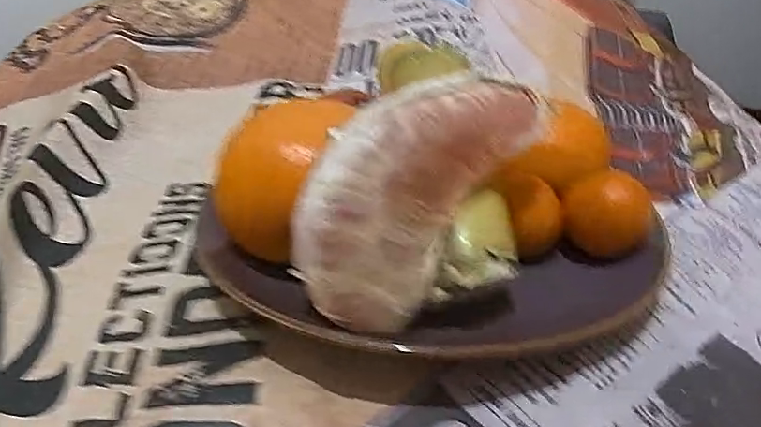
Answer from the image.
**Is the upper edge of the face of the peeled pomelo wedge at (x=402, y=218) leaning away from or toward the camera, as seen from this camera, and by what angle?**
Away by 3°

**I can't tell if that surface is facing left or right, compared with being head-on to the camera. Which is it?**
Right

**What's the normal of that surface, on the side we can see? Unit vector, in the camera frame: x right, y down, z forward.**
x=0.40, y=-0.06, z=-0.92

